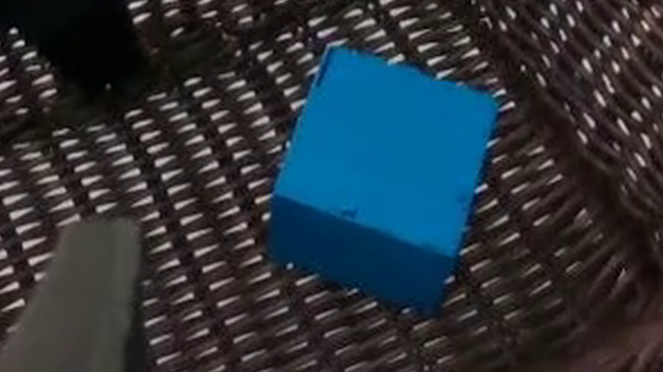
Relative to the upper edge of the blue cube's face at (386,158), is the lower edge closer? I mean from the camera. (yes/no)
Yes.

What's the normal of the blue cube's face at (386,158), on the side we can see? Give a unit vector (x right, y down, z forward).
x=0.11, y=-0.50, z=-0.86

